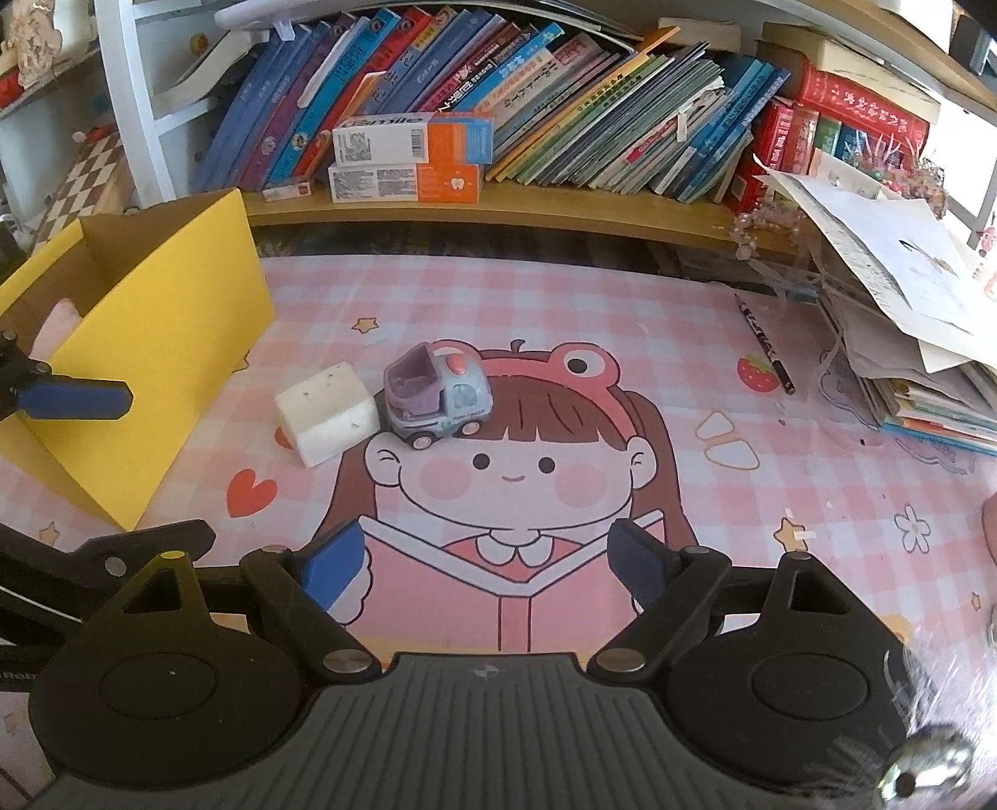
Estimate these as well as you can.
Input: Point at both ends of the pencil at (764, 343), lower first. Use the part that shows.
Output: (792, 393) and (734, 294)
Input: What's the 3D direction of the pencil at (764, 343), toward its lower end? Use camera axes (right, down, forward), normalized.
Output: (0.02, 0.75, -0.66)
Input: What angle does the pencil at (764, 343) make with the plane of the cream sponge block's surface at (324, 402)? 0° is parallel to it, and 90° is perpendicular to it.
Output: 1°.
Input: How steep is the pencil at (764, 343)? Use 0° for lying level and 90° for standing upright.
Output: 0°.
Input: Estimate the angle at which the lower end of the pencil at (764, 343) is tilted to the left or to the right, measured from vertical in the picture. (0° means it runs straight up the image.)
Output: To the right by 30°.
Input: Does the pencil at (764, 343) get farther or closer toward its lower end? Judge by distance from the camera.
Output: Closer.
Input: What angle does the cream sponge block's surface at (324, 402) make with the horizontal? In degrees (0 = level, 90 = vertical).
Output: 1°.
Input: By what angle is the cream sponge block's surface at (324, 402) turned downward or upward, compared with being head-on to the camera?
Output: Upward by 43°.
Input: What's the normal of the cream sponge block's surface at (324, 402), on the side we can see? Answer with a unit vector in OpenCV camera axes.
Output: (0.02, -0.65, -0.76)
